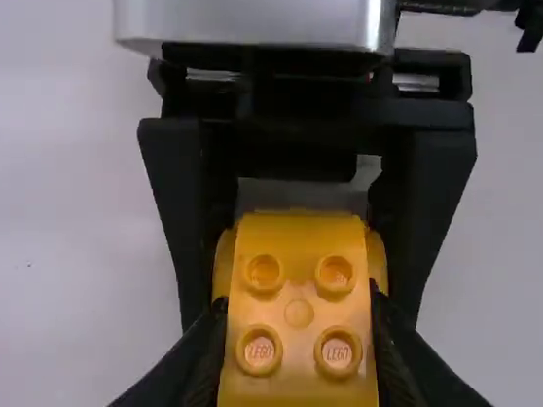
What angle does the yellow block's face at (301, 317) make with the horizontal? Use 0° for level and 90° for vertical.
7 deg

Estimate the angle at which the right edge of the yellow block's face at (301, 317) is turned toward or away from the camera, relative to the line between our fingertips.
Away by 3 deg

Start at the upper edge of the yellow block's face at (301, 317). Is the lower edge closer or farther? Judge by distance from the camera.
Closer

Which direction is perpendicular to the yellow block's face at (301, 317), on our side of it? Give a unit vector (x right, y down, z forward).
x=-0.01, y=-0.43, z=-0.90

